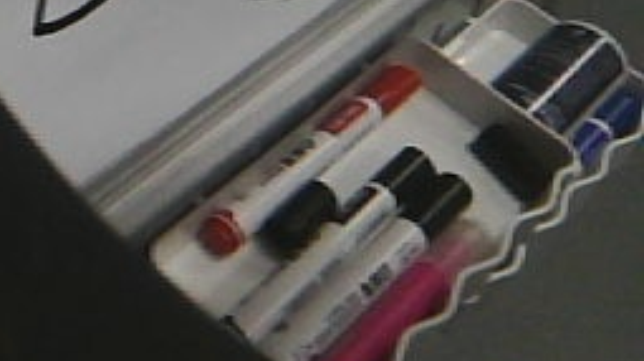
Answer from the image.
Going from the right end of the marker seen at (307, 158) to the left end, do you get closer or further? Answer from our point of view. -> closer
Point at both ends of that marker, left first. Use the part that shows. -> (203, 247) and (411, 68)
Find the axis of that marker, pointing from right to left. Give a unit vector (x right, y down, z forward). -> (-0.54, 0.49, -0.68)
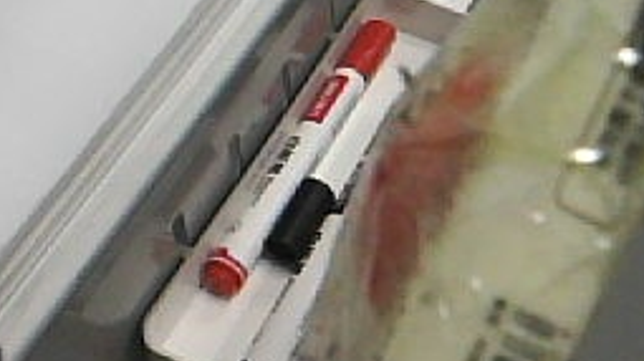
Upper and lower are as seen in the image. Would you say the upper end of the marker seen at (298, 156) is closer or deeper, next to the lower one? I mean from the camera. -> deeper
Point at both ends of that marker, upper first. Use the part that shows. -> (385, 21) and (210, 292)
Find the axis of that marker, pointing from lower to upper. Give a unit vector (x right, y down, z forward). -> (0.42, -0.68, 0.60)
